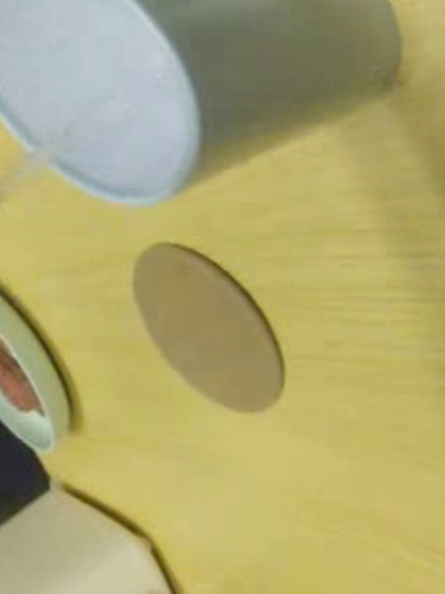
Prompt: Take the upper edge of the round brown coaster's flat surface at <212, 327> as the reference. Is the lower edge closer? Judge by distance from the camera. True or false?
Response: False.

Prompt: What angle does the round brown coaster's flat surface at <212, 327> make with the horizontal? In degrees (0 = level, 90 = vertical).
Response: 1 deg.

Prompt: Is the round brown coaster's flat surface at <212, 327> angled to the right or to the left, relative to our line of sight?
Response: Left.

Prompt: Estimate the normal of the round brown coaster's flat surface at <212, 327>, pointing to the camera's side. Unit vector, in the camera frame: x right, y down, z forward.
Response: (-0.68, 0.47, -0.56)

